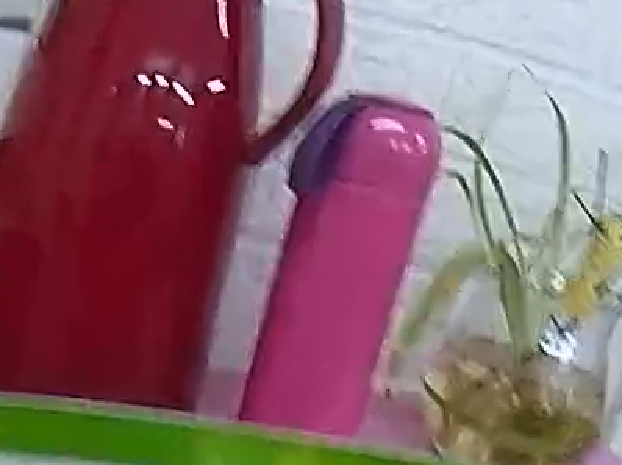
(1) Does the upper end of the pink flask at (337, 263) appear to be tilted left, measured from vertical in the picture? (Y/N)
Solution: N
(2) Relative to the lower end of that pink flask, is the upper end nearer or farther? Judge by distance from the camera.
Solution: Nearer
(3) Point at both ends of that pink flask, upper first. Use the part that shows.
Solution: (379, 95) and (298, 433)
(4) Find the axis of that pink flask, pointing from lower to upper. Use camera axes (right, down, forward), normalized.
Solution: (0.20, -0.96, -0.18)
